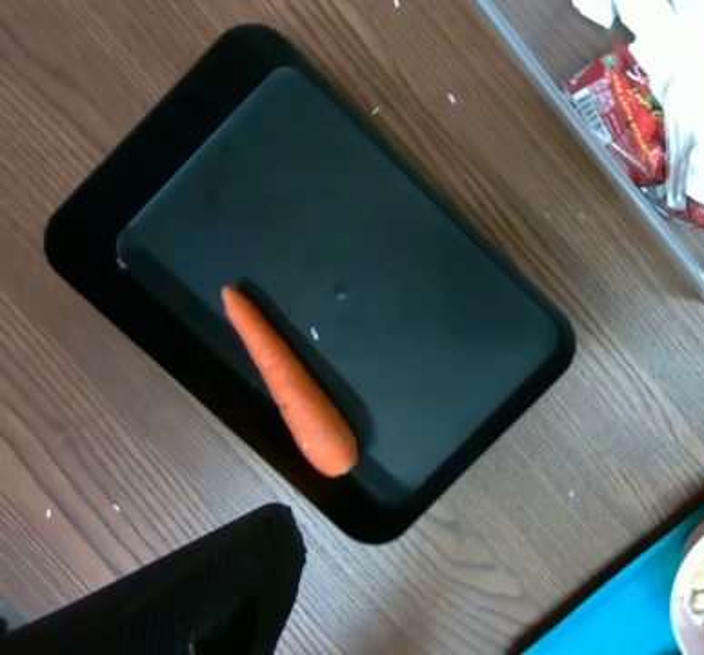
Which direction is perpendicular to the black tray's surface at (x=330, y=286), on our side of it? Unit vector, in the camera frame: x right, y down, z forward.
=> x=-0.33, y=0.09, z=-0.94
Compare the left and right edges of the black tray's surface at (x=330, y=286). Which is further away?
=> left
